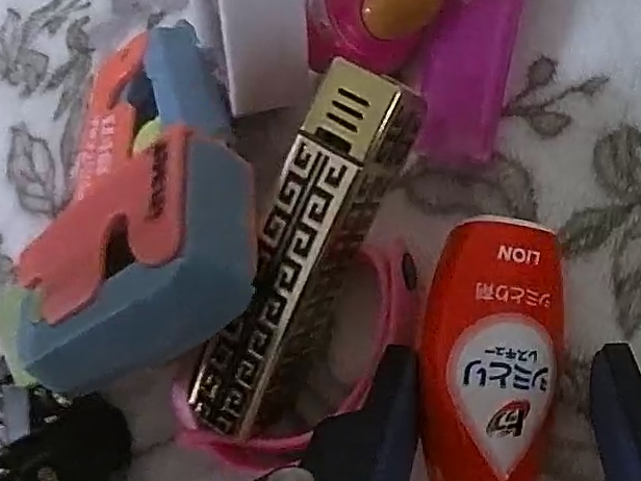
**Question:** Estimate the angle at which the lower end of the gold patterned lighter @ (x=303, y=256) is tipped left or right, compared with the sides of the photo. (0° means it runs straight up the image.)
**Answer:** 22 degrees left.

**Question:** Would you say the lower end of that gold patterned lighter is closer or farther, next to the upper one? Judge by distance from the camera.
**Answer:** Farther.

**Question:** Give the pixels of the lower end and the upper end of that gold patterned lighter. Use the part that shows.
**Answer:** (x=235, y=440) and (x=381, y=75)

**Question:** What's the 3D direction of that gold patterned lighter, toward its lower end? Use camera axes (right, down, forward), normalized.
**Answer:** [-0.37, 0.88, 0.28]

